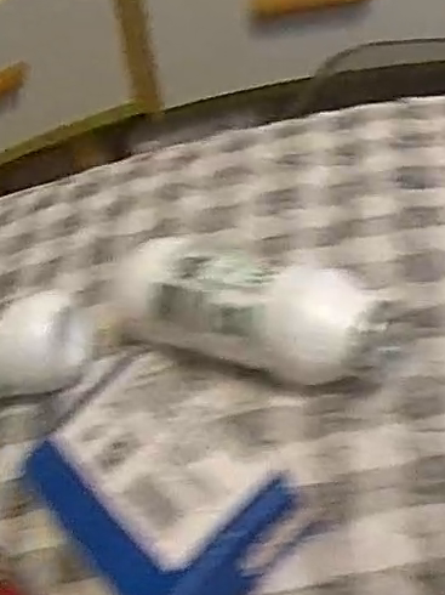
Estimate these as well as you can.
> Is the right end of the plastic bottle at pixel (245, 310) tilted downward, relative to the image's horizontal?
Yes.
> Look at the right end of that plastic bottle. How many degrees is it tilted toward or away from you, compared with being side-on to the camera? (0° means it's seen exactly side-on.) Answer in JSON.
{"direction": "toward", "degrees": 36}
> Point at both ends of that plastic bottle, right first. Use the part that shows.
(376, 347) and (115, 278)
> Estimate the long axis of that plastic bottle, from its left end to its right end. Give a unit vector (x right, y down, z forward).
[0.77, 0.22, -0.60]
